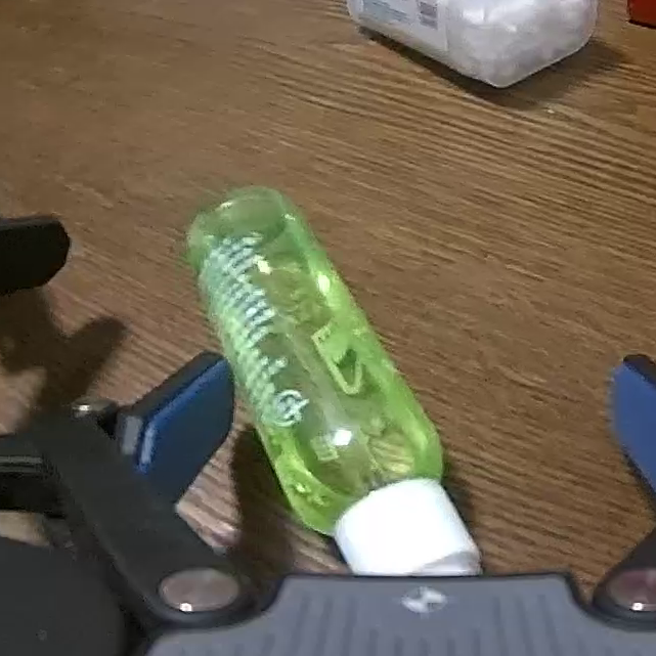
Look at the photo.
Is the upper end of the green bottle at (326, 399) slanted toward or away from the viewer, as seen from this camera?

Away.

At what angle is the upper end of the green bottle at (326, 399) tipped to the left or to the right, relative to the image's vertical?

27 deg left.

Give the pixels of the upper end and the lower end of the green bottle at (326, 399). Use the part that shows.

(227, 195) and (434, 595)

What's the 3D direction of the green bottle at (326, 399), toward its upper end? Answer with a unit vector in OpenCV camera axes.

(-0.38, -0.71, 0.60)

